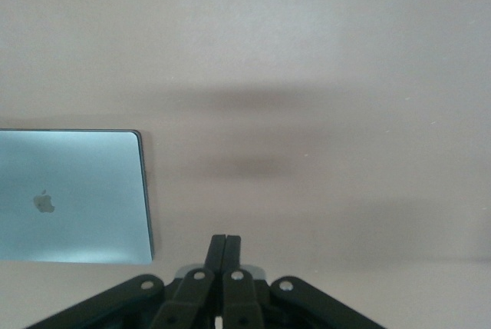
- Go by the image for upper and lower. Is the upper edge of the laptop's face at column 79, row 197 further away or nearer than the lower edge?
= nearer
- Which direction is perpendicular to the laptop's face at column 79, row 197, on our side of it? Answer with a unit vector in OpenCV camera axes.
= x=-0.05, y=0.34, z=-0.94
